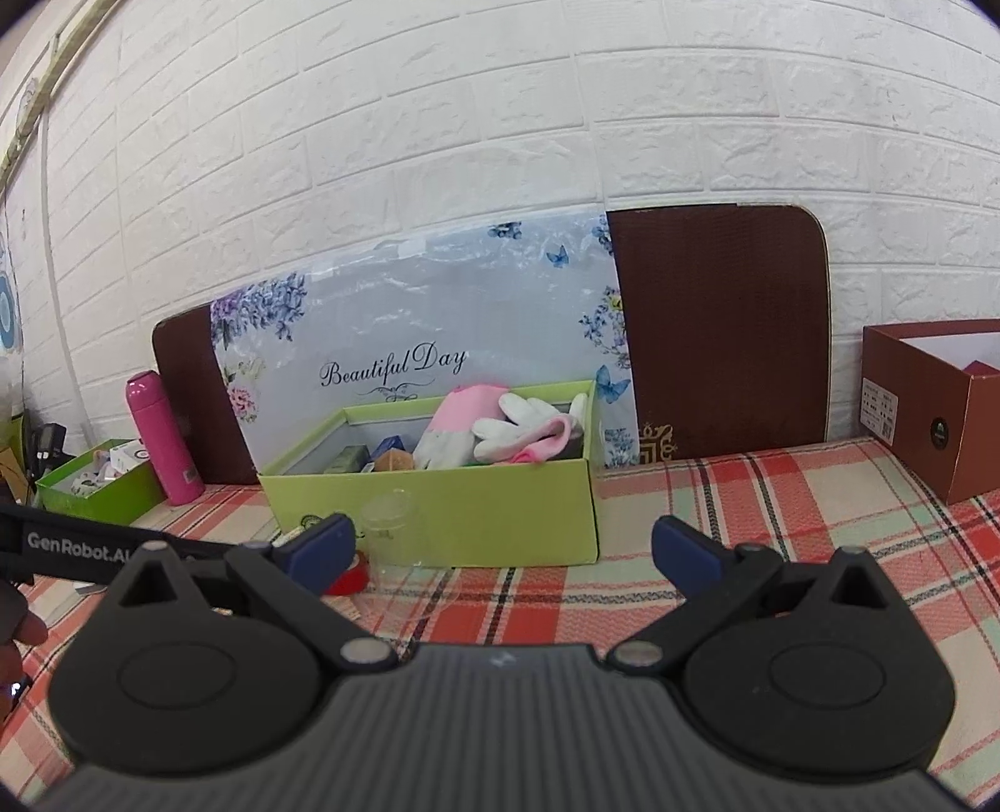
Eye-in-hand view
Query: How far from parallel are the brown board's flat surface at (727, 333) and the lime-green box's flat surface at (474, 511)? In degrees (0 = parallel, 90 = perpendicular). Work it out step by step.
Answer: Normal (right, down, forward): [-0.21, 0.32, -0.92]
Other normal: [-0.20, 0.39, -0.90]
Result: 5°
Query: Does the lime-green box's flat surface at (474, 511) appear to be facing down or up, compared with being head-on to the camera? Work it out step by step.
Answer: Normal (right, down, forward): [-0.20, 0.39, -0.90]
Result: down
